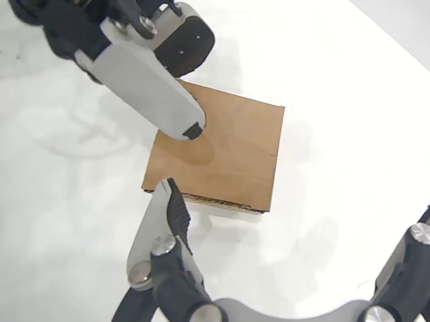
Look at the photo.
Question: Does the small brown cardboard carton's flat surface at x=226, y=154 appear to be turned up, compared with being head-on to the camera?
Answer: Yes

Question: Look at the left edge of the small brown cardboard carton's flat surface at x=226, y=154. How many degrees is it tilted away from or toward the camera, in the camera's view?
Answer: Away by 5 degrees

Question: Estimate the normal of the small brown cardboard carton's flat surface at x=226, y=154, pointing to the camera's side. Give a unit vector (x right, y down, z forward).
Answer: [-0.12, -0.21, -0.97]

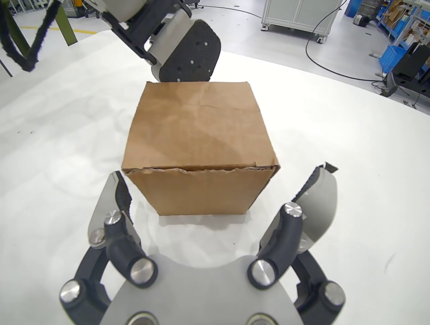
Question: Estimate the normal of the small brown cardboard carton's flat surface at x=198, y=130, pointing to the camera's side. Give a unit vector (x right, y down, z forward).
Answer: [0.03, -0.53, -0.85]

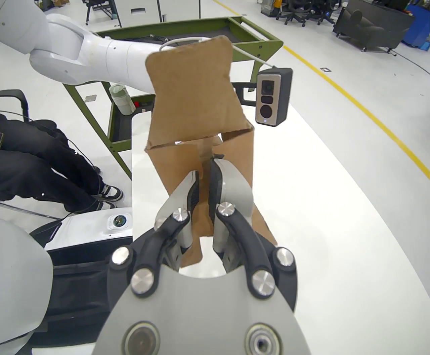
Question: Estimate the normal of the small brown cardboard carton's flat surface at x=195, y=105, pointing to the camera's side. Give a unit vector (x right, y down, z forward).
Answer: [0.21, 0.59, -0.78]

